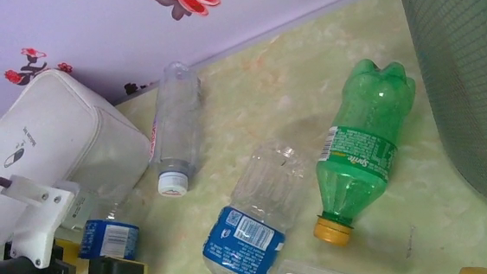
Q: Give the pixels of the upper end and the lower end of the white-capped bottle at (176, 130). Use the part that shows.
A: (178, 63) and (175, 196)
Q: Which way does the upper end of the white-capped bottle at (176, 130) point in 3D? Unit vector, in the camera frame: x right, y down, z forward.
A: [-0.07, -0.85, 0.52]
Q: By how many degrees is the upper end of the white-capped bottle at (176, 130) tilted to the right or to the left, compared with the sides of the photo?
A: 2° right
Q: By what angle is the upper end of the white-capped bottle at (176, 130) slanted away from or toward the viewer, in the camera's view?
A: 34° away
